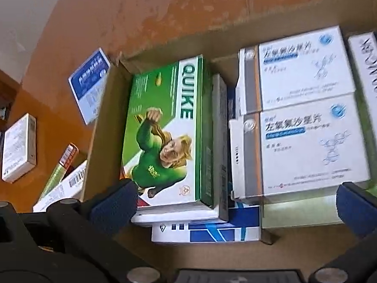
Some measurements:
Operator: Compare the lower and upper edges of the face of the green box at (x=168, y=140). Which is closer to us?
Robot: lower
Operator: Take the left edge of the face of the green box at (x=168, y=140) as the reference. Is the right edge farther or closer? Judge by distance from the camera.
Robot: closer
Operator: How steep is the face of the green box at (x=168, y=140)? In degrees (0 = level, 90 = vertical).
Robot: 2 degrees
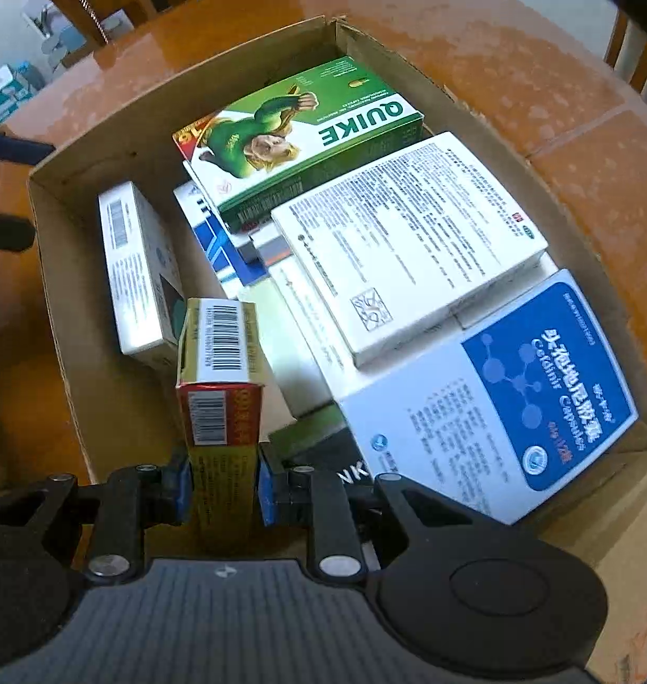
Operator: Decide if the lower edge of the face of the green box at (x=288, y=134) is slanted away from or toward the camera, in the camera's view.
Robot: toward
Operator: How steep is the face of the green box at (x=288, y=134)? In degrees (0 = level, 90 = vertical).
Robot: 1 degree
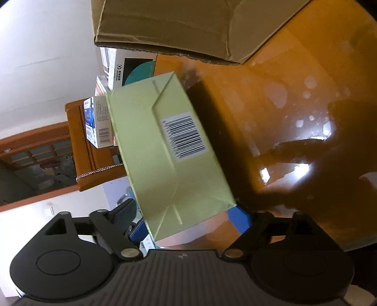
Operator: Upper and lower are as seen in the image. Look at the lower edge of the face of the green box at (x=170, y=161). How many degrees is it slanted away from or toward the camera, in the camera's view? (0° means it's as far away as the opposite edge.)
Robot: toward by 11 degrees
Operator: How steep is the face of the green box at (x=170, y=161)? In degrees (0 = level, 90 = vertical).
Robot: 65 degrees
